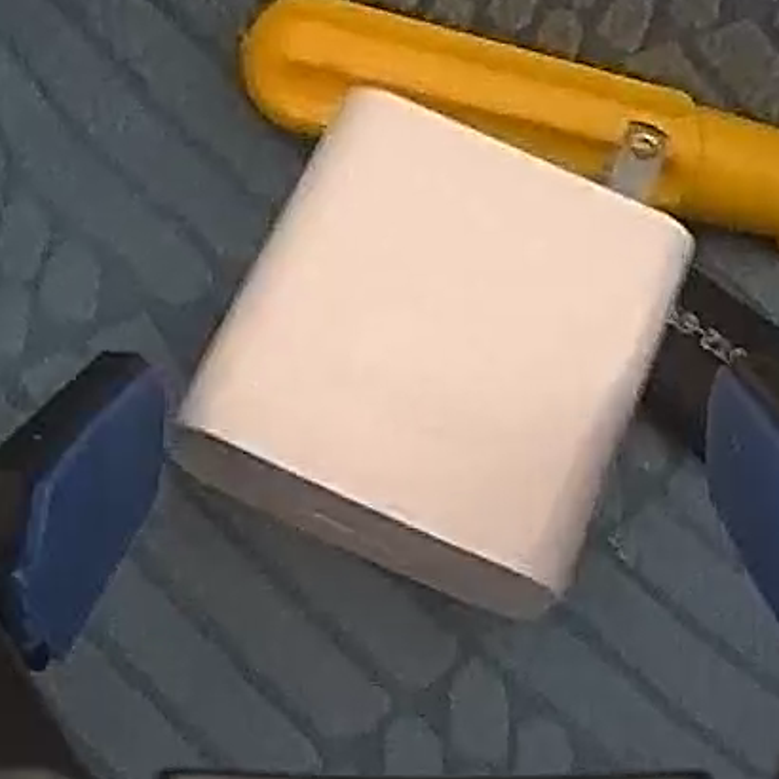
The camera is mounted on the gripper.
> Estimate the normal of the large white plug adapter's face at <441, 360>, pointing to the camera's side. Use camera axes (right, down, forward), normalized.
(0.10, -0.25, -0.96)
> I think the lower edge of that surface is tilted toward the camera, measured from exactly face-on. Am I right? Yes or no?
Yes
